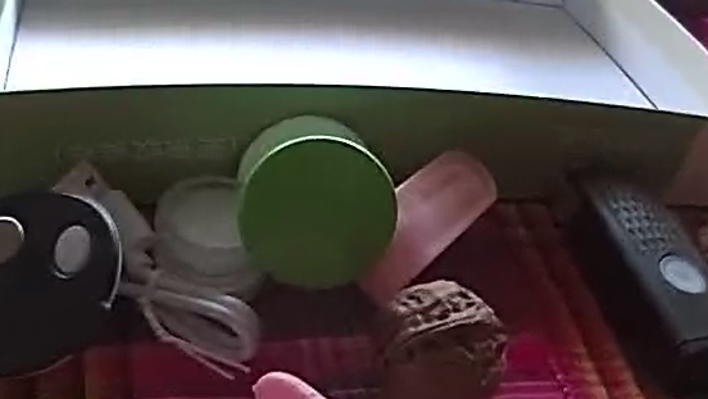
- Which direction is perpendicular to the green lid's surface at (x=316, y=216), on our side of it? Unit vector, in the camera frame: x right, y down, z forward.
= x=0.14, y=0.21, z=-0.97
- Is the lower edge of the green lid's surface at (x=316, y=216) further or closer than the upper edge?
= further
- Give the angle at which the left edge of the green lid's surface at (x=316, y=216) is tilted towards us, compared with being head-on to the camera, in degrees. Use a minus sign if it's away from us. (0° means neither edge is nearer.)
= 6
